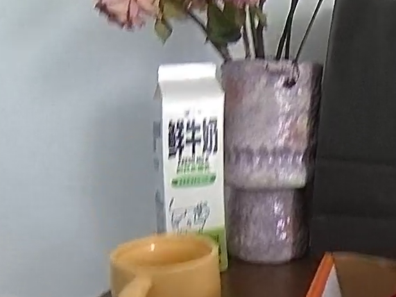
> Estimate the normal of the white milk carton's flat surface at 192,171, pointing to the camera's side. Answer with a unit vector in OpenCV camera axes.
[0.25, 0.07, -0.97]
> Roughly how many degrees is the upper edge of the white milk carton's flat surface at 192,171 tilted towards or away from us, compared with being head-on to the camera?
7° towards
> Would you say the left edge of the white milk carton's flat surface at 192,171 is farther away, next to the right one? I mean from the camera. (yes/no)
no
